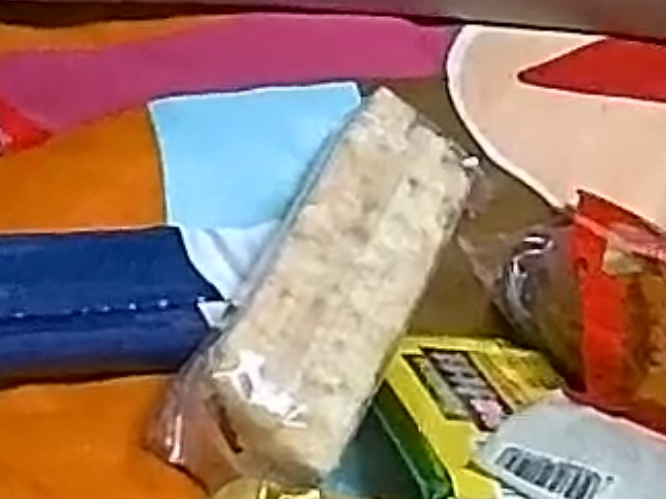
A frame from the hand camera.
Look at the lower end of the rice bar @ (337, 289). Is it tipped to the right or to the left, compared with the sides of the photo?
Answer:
Left
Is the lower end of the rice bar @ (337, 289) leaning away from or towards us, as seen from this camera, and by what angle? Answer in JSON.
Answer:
{"direction": "towards", "degrees": 52}
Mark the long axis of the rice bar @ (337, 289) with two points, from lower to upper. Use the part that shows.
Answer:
(243, 466) and (428, 111)
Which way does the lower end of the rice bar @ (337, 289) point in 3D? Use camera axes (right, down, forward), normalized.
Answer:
[-0.30, 0.54, -0.79]
